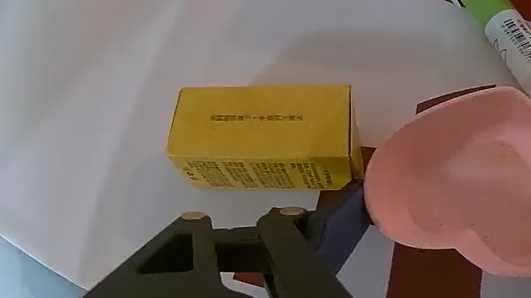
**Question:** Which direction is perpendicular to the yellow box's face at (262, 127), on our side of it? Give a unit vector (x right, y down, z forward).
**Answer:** (-0.25, -0.41, -0.88)

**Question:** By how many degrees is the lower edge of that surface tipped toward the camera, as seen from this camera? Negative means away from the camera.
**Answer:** 28

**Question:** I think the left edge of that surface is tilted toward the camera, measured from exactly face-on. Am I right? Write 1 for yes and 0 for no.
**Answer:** 0

